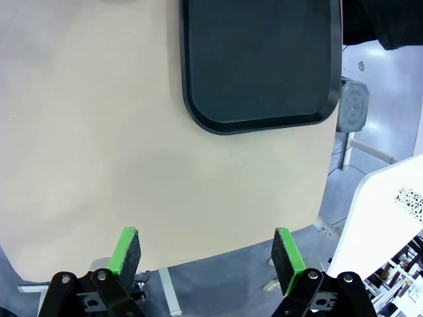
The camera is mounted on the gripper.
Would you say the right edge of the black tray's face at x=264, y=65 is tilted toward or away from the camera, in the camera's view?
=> Away
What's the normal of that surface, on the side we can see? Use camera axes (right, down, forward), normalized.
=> (0.35, 0.35, -0.87)
